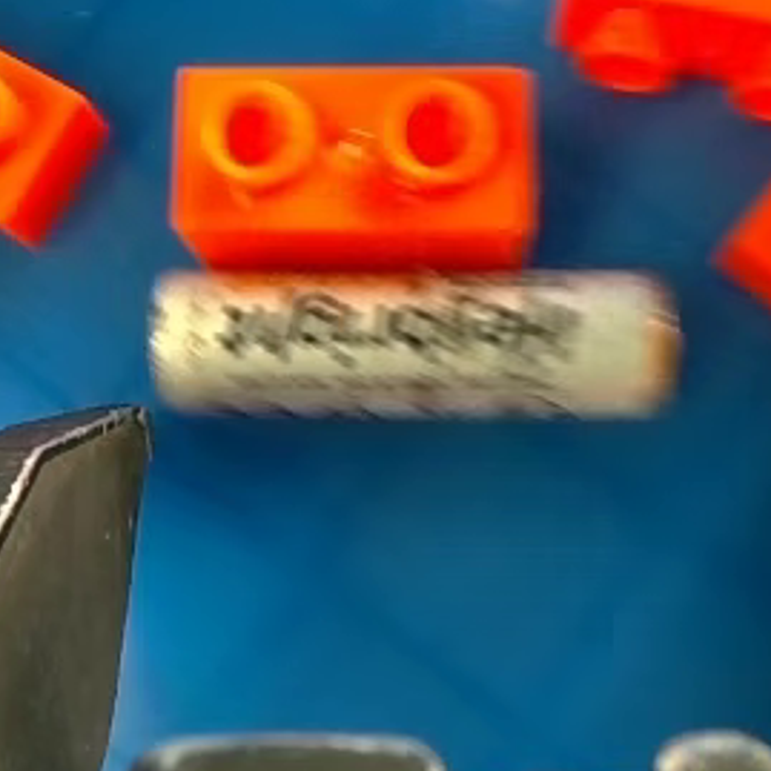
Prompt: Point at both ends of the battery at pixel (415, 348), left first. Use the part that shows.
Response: (150, 345) and (680, 351)

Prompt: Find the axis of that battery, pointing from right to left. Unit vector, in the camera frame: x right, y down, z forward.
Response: x=-1.00, y=-0.01, z=0.02

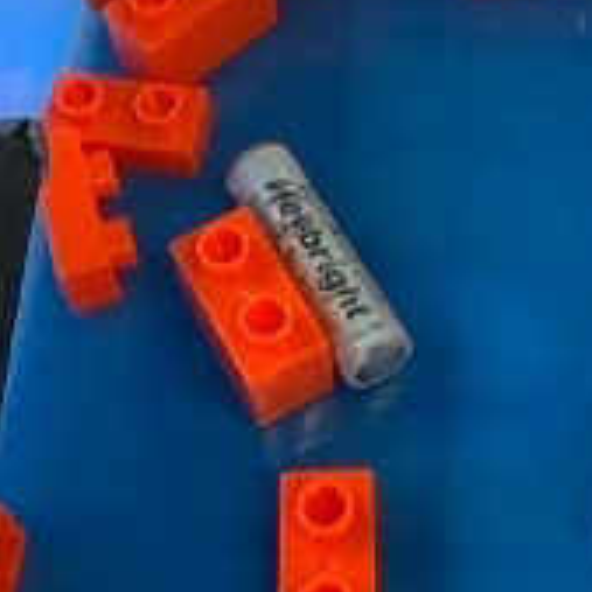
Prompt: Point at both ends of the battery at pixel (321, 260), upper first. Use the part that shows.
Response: (250, 148) and (392, 374)

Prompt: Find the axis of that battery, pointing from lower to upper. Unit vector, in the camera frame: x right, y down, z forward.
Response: x=-0.47, y=-0.77, z=0.44

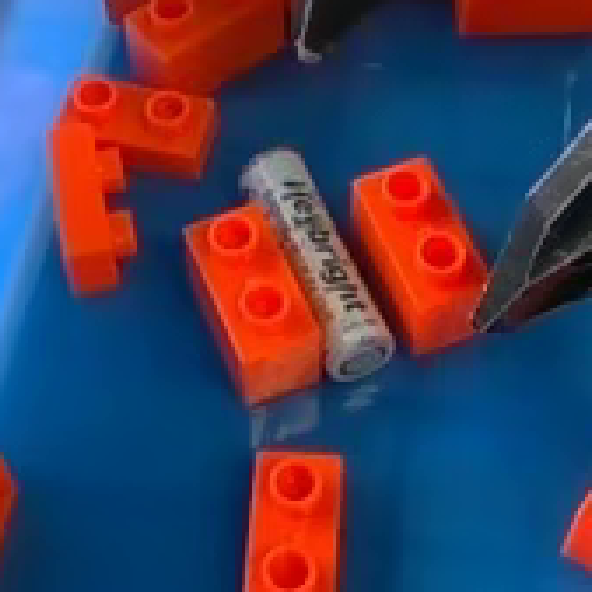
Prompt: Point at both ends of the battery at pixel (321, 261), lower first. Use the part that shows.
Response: (376, 371) and (266, 151)

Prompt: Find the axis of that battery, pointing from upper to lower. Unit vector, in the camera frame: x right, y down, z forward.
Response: x=0.39, y=0.80, z=-0.46

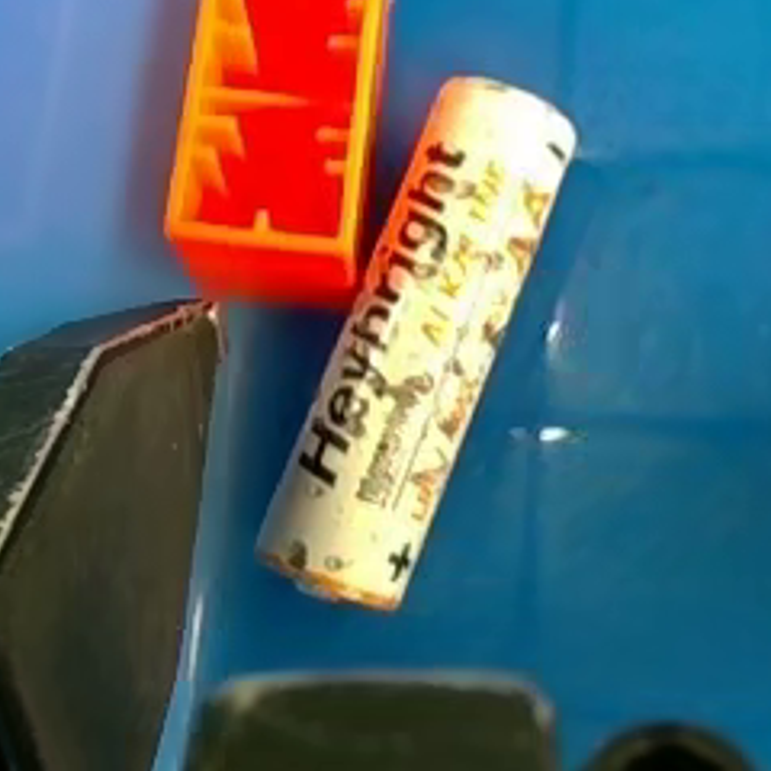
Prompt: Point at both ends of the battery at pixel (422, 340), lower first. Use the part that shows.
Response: (329, 598) and (513, 87)

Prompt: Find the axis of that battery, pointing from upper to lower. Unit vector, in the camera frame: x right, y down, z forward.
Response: x=-0.34, y=0.94, z=-0.05

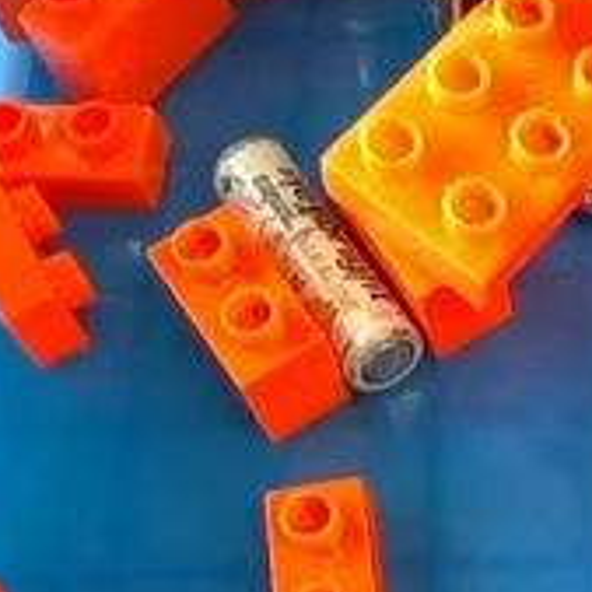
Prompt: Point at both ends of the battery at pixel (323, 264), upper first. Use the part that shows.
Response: (236, 143) and (404, 377)

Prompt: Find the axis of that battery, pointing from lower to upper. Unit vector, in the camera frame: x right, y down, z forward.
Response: x=-0.47, y=-0.69, z=0.55

